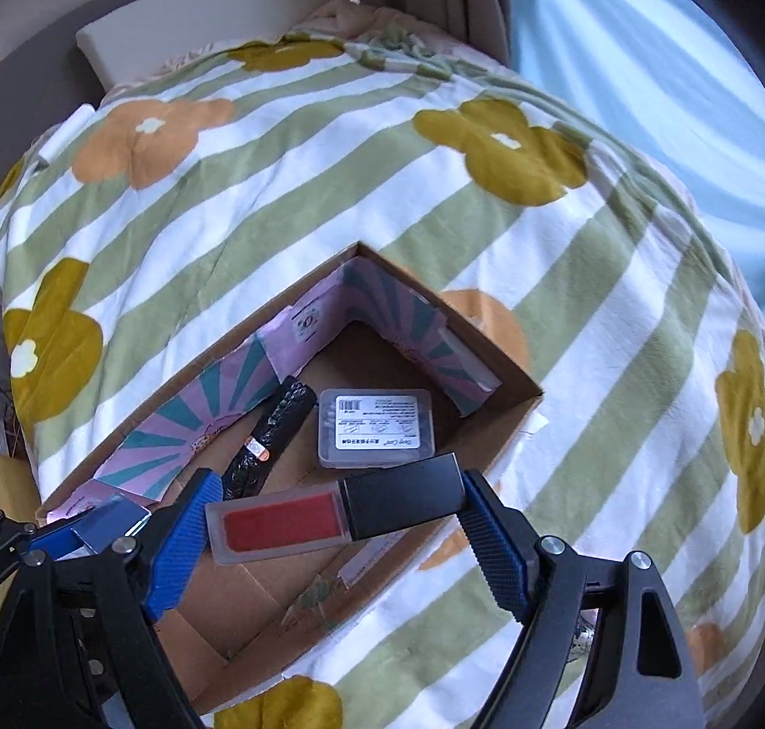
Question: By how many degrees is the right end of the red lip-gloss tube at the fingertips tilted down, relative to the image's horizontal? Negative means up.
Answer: -13

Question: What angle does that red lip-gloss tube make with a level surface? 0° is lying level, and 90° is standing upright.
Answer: 5 deg

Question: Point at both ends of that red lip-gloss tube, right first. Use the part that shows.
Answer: (462, 479) and (208, 536)

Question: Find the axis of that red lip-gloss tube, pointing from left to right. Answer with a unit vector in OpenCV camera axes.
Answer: x=0.95, y=-0.19, z=0.24

